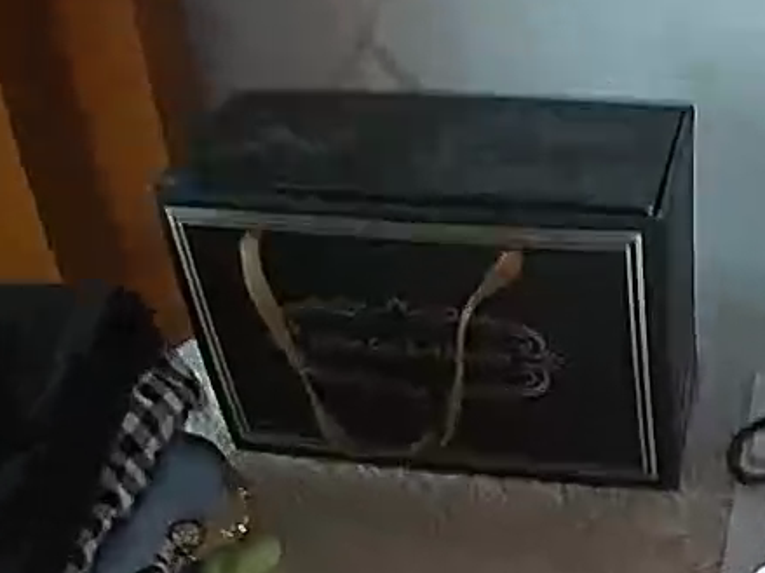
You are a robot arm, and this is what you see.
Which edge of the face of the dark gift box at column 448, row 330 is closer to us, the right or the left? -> Right.
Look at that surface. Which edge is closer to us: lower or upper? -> Upper.
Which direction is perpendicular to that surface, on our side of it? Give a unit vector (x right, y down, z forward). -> [-0.34, 0.59, -0.73]
